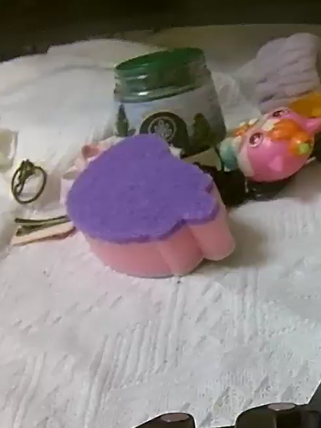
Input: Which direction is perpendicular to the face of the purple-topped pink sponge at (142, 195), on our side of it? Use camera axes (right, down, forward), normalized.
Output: x=-0.42, y=-0.69, z=-0.59
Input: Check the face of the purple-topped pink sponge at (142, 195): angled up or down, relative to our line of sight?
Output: up
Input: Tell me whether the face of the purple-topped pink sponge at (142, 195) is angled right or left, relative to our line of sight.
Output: left
